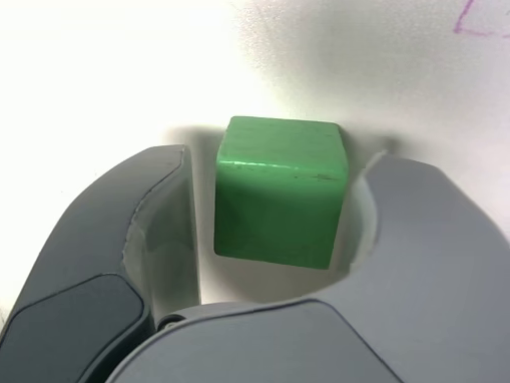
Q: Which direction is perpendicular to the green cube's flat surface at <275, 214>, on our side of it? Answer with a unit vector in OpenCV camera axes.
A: (-0.07, 0.45, -0.89)
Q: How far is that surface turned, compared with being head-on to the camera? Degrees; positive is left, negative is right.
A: 2
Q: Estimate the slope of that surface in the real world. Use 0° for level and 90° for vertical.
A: 3°
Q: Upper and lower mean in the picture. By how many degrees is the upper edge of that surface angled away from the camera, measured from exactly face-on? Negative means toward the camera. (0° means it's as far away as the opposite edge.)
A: -30
